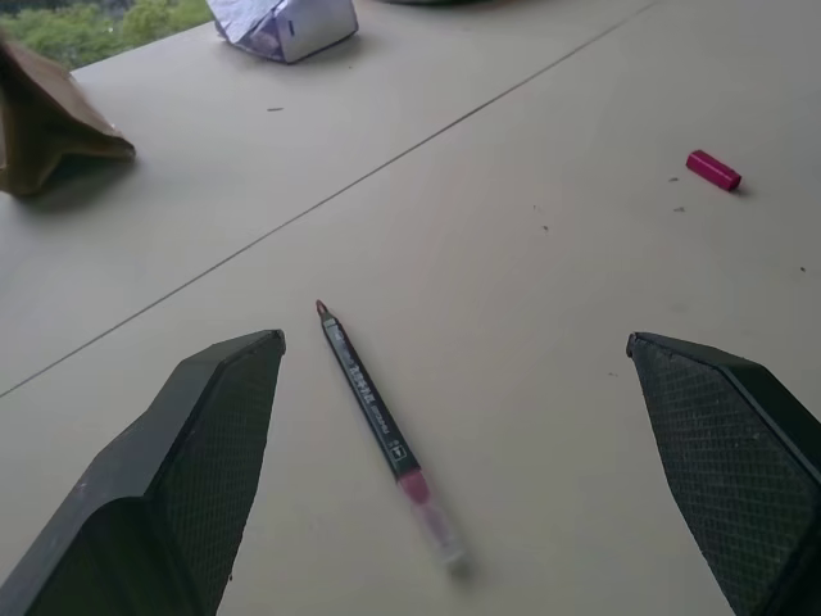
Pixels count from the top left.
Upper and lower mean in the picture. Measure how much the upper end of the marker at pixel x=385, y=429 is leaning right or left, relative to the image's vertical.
27 degrees left.
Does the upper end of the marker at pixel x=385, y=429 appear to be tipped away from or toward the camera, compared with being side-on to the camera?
Away.
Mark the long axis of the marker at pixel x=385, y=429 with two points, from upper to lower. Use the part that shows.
x=318, y=300 and x=458, y=570
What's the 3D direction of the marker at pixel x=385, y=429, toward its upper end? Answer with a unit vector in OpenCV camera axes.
(-0.45, -0.68, 0.58)
